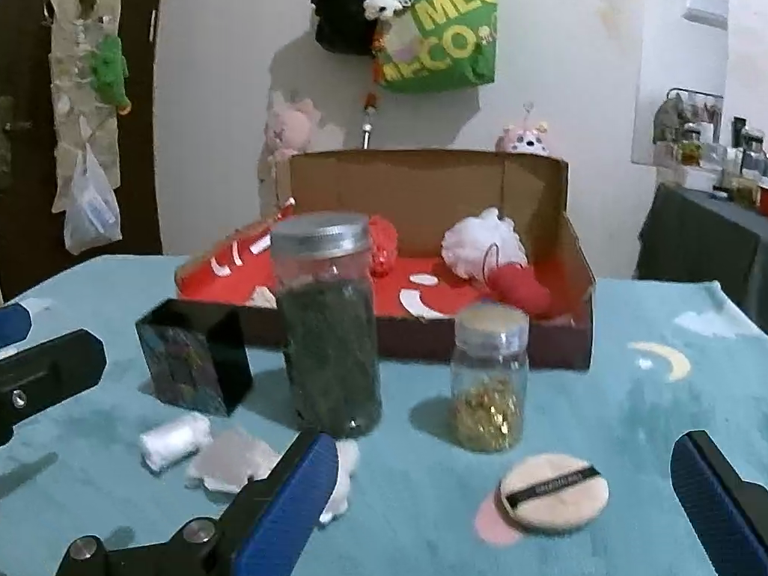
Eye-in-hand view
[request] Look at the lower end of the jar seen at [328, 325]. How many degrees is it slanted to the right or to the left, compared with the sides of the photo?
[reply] to the right by 8 degrees
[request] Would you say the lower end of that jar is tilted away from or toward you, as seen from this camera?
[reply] away from me
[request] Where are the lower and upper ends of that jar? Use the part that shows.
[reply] [346, 437] and [316, 212]
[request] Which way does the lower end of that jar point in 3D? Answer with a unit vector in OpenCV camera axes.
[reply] x=0.07, y=0.94, z=0.33
